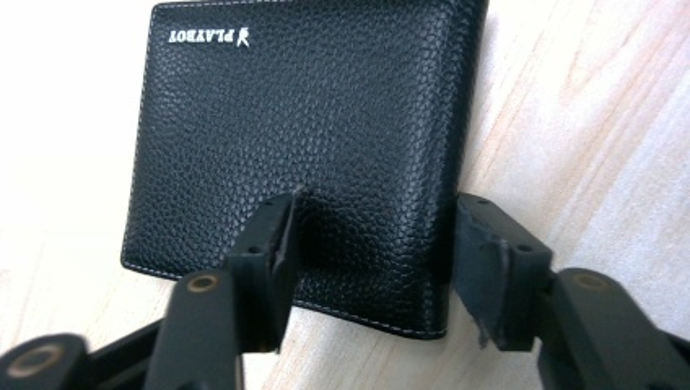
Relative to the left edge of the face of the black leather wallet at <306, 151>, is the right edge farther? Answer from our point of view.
No.

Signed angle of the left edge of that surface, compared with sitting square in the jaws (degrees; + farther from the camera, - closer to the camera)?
17

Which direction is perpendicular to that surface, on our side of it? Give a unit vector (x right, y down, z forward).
(-0.29, -0.01, -0.96)

